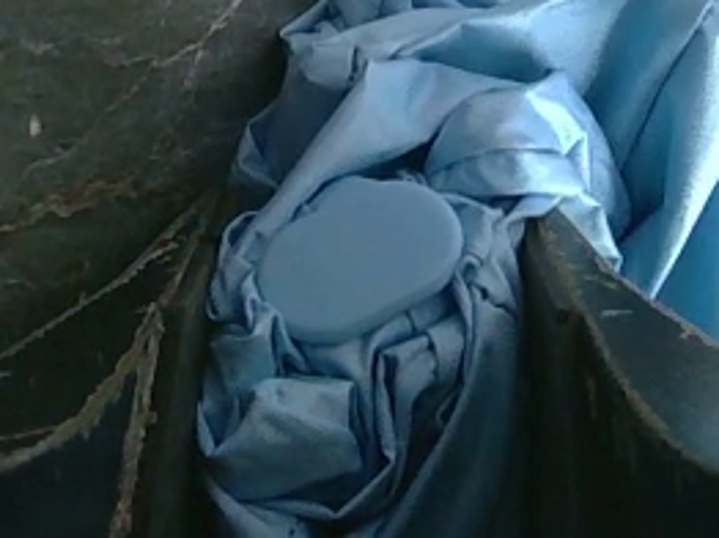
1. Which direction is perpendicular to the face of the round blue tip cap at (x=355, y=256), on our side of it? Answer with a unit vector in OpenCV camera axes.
[-0.16, -0.46, -0.87]
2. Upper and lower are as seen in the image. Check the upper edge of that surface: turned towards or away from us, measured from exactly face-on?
away
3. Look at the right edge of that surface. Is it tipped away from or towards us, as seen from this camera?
towards
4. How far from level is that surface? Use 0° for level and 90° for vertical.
86°
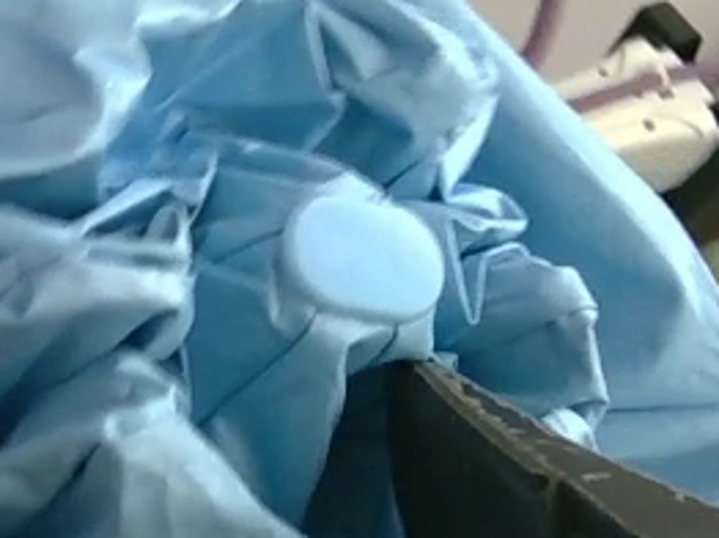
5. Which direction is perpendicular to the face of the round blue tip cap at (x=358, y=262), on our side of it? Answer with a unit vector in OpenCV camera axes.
[0.48, -0.44, -0.76]
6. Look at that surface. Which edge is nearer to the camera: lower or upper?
lower
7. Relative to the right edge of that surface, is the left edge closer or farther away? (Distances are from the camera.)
closer
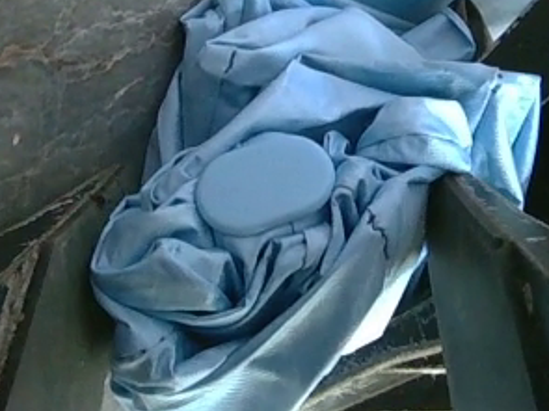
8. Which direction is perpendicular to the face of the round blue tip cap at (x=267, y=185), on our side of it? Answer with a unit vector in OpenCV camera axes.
[0.01, -0.47, -0.89]
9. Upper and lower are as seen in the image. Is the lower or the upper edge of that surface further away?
upper
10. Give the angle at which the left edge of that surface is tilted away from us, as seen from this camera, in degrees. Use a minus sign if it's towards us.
0
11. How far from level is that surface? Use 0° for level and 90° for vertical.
83°
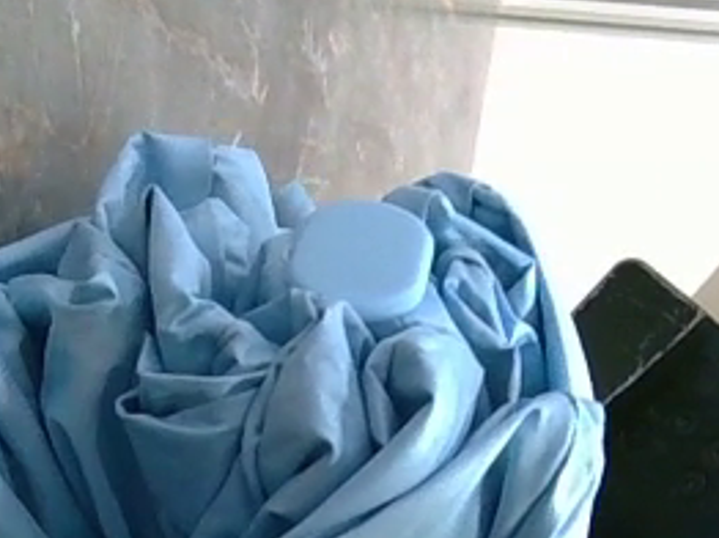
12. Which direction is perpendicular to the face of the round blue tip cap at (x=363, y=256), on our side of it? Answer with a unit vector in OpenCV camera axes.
[0.04, -0.65, -0.76]
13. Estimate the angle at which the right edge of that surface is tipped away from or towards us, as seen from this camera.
away by 3°
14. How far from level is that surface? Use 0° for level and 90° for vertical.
84°
